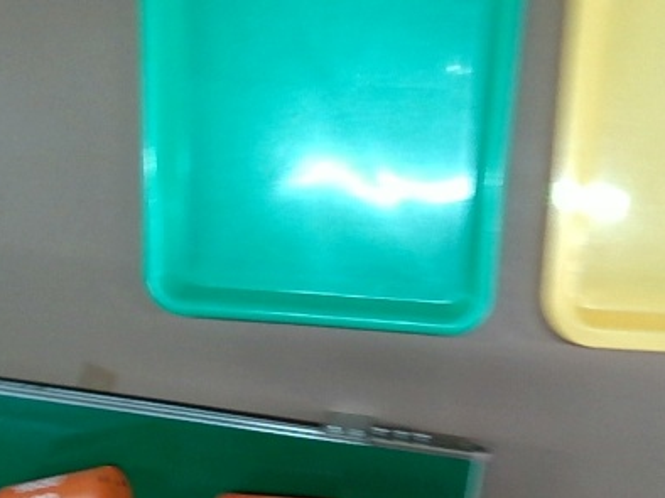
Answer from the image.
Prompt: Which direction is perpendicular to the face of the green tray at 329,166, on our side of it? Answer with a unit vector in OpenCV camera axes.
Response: x=-0.15, y=-0.01, z=-0.99

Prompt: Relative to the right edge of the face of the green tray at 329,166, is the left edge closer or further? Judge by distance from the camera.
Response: further

